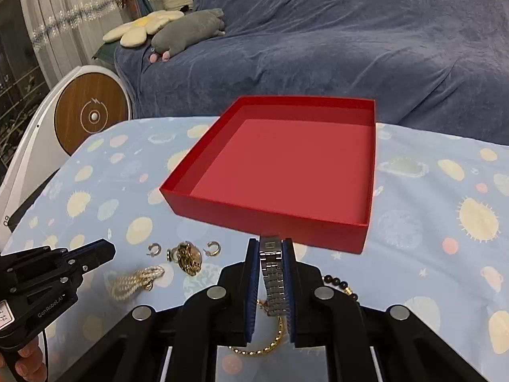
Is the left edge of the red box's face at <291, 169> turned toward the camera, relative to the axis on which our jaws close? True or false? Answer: False
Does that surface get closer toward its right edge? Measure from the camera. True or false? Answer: True
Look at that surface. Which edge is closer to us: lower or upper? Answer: Lower
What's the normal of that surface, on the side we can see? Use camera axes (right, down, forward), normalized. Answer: x=-0.22, y=-0.67, z=-0.71
